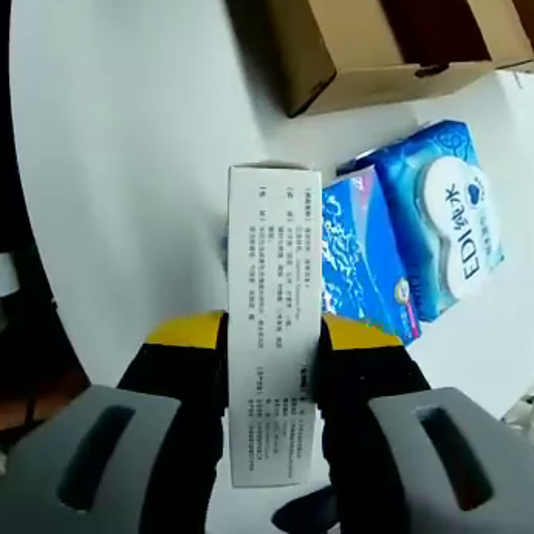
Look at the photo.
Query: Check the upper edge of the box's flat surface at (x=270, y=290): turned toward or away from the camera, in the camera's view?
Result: toward
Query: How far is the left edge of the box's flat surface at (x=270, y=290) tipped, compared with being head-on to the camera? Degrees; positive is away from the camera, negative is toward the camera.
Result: -5
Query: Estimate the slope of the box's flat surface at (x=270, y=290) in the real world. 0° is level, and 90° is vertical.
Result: 9 degrees
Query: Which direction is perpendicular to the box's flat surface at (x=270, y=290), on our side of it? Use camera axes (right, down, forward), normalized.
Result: [0.07, 0.13, -0.99]
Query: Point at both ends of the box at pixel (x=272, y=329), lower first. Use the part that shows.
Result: (x=265, y=487) and (x=277, y=166)
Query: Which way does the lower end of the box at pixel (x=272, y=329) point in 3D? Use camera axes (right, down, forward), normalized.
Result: [-0.03, 0.99, 0.10]
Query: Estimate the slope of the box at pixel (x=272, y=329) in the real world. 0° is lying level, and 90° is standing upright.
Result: 3 degrees
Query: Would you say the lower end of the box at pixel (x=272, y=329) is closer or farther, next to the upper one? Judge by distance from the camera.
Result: farther
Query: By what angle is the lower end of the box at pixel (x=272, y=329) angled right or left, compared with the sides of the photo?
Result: 2 degrees left
